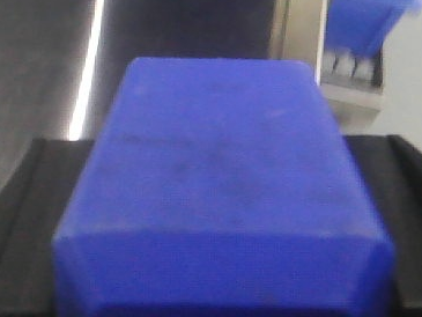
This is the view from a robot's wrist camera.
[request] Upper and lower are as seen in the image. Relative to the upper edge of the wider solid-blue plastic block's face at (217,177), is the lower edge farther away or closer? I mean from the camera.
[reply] closer
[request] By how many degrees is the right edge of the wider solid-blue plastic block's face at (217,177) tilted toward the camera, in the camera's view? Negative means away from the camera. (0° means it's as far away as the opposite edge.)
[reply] 1
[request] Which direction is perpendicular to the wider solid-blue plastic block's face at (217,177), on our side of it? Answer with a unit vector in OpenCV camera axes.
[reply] (-0.02, -0.86, -0.52)
